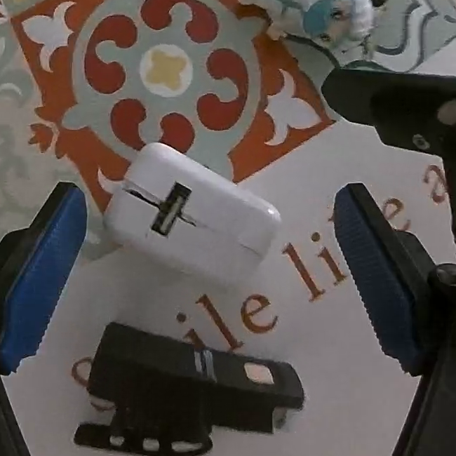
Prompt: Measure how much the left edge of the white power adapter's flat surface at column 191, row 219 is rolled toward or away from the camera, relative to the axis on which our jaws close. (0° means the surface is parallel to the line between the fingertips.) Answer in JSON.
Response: {"direction": "toward", "degrees": 8}

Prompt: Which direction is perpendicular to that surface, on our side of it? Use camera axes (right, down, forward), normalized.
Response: [0.19, 0.07, -0.98]

